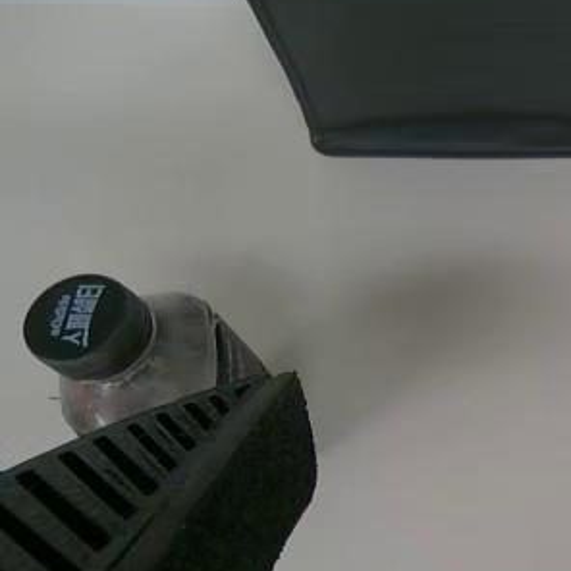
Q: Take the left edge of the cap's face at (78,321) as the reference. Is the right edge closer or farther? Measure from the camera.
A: Closer.
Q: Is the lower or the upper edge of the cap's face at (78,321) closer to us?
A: The lower edge.
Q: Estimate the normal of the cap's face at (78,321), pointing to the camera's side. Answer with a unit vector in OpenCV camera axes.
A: (-0.32, -0.48, -0.82)
